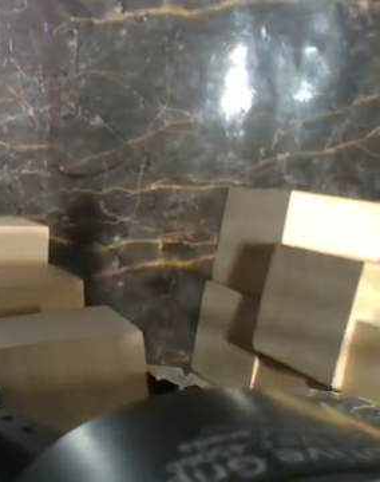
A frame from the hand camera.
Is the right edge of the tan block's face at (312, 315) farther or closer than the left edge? Closer
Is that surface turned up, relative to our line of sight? Yes
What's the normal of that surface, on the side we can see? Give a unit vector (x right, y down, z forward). x=-0.85, y=-0.15, z=-0.50
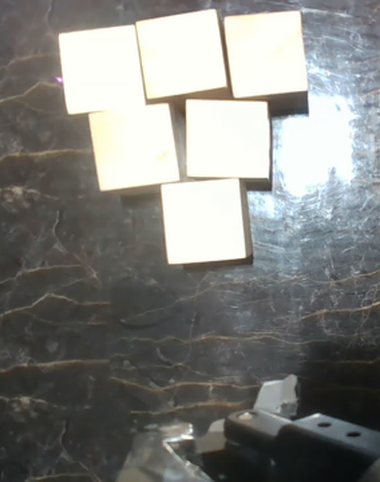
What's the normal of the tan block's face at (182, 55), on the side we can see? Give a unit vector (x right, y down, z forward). x=-0.22, y=0.00, z=-0.97
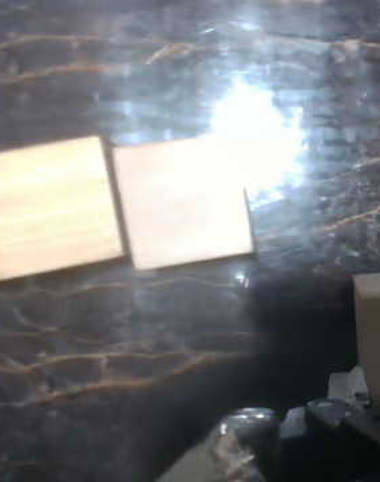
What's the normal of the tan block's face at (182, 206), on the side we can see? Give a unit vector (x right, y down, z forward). x=-0.12, y=0.02, z=-0.99
